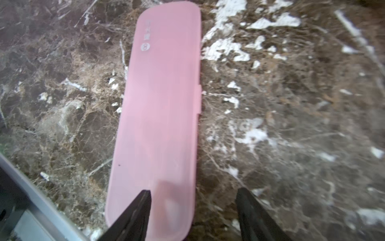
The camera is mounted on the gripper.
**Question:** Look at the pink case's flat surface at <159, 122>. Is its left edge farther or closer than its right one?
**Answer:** farther

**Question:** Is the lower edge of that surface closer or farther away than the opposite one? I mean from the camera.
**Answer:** closer

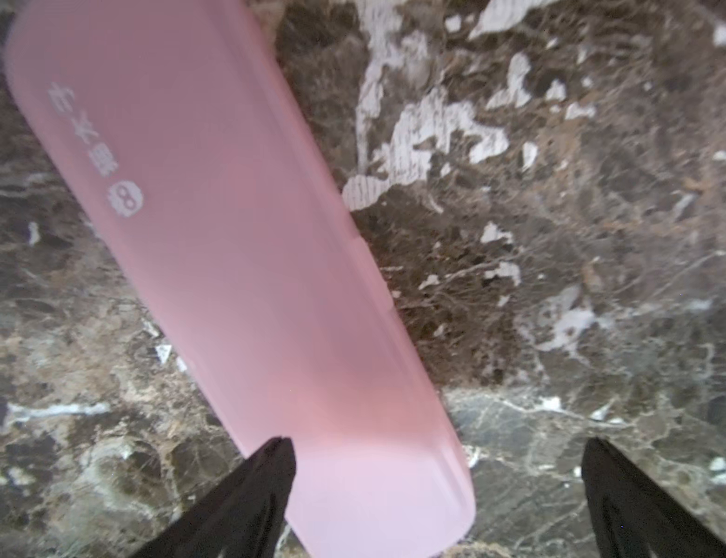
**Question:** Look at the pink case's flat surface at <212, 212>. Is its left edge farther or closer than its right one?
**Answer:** farther

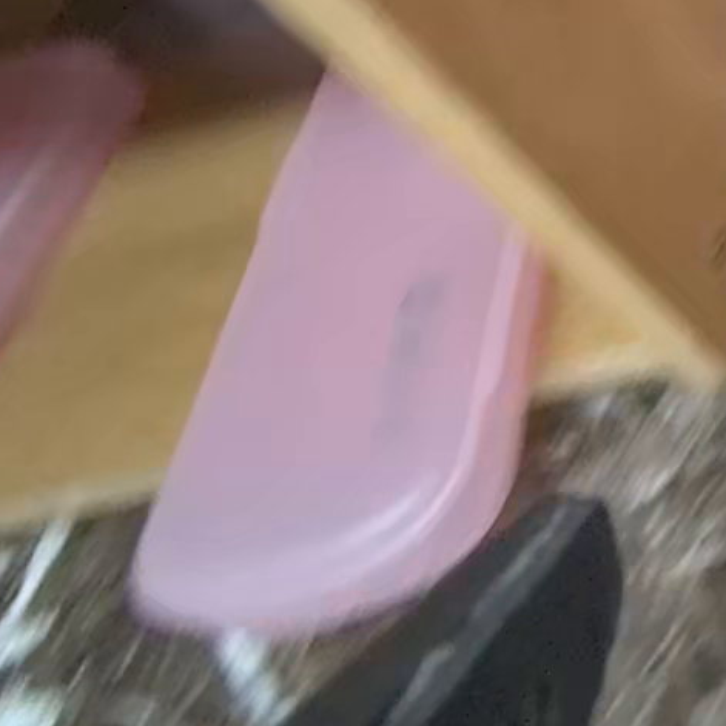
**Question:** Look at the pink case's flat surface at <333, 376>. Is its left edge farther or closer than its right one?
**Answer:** farther

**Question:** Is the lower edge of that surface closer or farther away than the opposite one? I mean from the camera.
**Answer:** closer

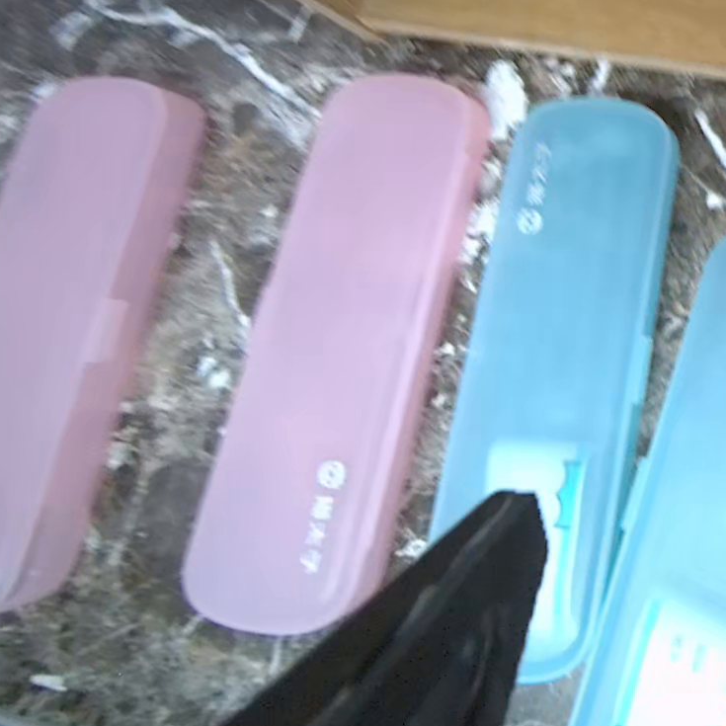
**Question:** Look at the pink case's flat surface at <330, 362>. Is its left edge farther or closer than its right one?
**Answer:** farther

